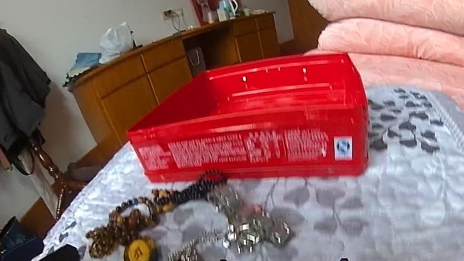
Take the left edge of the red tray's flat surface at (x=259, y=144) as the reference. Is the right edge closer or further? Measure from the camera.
Closer.
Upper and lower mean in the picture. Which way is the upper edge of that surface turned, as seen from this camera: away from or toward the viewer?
Toward.
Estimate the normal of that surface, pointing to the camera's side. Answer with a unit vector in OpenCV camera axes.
[-0.31, 0.46, -0.83]
